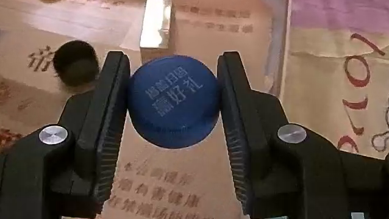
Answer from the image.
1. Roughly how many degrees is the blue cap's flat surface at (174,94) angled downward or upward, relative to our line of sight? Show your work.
Normal (right, down, forward): x=0.09, y=-0.43, z=-0.90
Result: up by 28°
